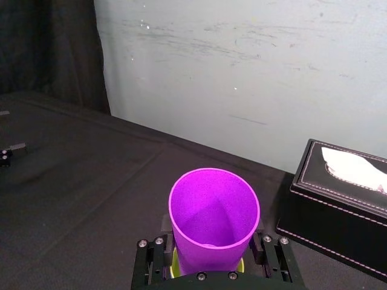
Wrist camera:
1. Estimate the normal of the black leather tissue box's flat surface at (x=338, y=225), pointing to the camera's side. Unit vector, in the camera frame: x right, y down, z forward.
(-0.52, 0.48, -0.71)
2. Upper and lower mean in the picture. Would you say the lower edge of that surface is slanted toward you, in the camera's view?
no
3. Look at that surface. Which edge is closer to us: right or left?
the right edge
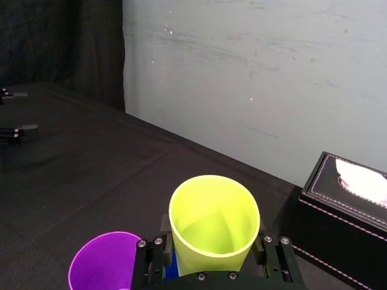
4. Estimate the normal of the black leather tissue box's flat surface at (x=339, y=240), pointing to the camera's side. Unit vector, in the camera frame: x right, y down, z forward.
(-0.60, 0.38, -0.70)
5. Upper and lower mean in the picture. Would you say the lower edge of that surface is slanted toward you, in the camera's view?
no
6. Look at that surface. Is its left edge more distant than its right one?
yes
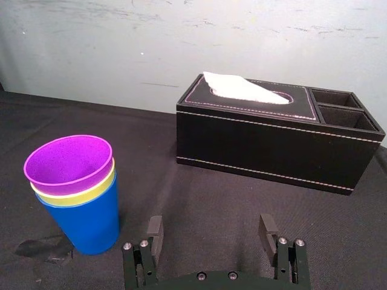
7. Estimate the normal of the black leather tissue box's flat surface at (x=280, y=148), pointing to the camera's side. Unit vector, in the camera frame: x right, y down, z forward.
(-0.26, 0.56, -0.78)
